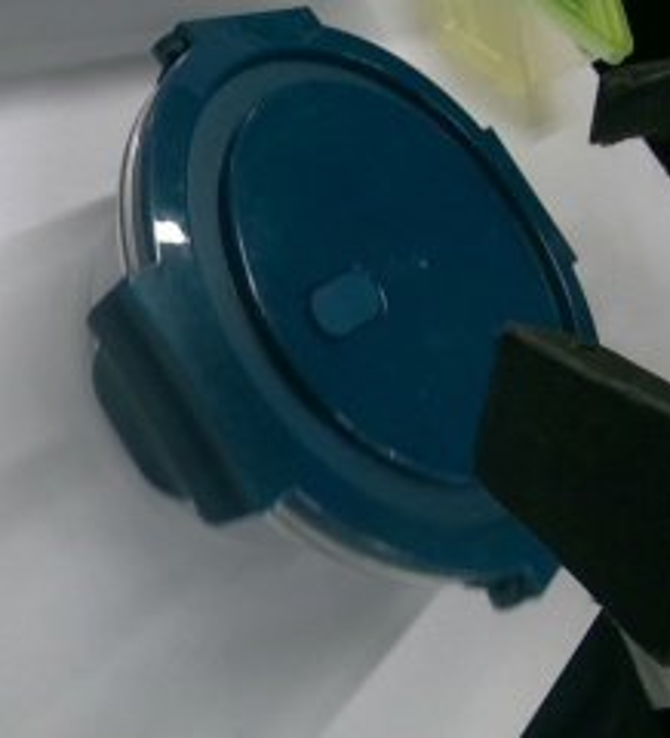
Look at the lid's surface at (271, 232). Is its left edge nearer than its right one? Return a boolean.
True

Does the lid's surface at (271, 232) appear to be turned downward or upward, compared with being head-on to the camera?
Upward.

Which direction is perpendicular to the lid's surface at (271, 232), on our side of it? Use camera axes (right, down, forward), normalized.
x=0.65, y=-0.33, z=-0.68

